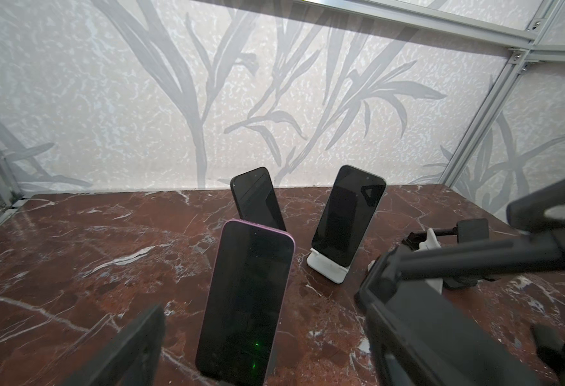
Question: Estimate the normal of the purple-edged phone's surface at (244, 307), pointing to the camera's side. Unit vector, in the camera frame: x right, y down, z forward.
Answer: x=-0.04, y=0.03, z=-1.00

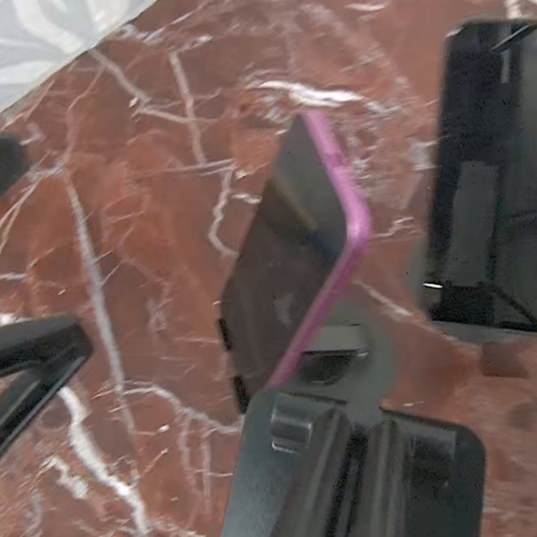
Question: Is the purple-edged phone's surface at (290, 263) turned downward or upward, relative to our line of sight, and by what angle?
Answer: downward by 5 degrees

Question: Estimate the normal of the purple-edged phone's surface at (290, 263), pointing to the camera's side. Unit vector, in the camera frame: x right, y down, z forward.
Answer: x=-0.91, y=0.04, z=-0.42

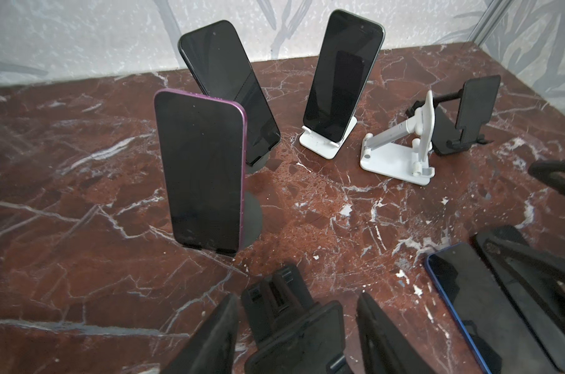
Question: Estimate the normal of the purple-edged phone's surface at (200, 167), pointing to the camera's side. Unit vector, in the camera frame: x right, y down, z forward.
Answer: x=-0.14, y=0.48, z=-0.87

